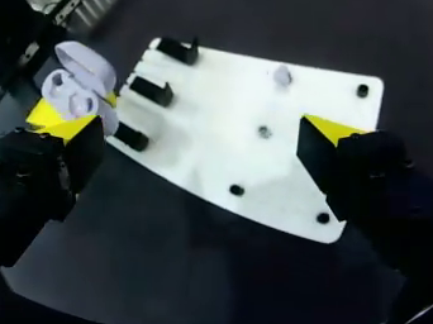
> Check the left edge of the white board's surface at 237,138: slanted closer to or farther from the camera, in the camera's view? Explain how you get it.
Normal (right, down, forward): x=-0.35, y=-0.22, z=-0.91
Result: farther from the camera
